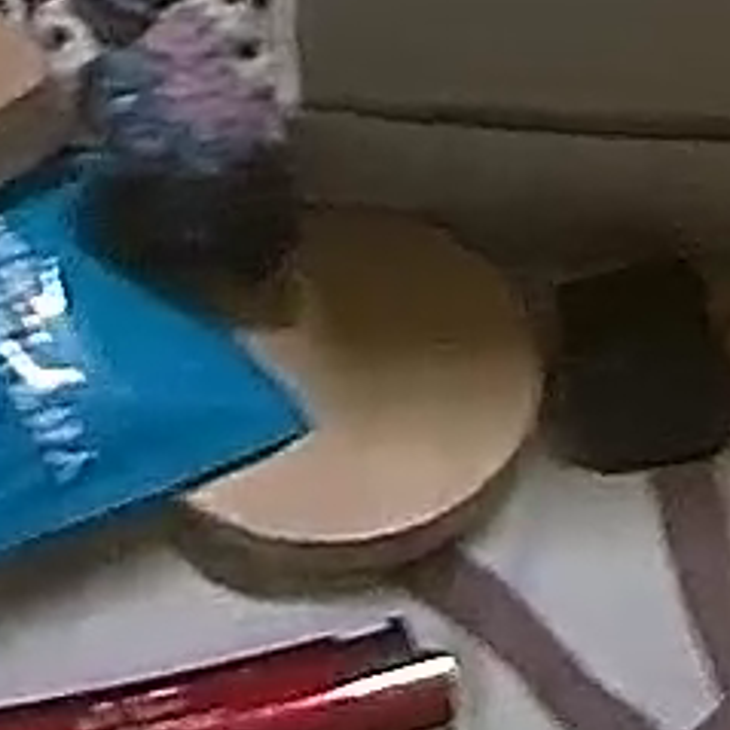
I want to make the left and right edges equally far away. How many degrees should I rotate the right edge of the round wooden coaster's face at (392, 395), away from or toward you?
Turn it away from me by 1°
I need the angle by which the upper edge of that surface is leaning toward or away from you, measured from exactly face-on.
Away from me by 23°
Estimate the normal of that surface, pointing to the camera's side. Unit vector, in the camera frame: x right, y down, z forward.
[-0.03, -0.41, -0.91]
